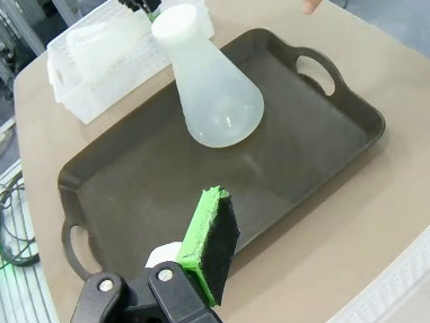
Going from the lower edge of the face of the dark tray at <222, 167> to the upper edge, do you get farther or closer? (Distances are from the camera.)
farther
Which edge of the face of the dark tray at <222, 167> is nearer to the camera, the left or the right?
right
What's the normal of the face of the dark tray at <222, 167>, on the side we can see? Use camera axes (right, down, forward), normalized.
(-0.40, -0.52, -0.75)
